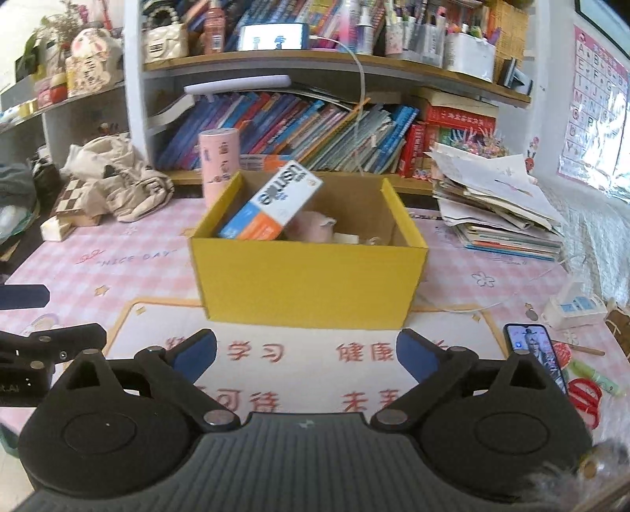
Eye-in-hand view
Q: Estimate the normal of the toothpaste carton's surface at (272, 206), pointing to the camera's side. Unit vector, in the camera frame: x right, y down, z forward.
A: (0.29, -0.30, -0.91)
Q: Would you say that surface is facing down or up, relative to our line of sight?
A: Up
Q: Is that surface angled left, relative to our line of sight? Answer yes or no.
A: No
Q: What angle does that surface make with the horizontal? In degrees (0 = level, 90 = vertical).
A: 39°
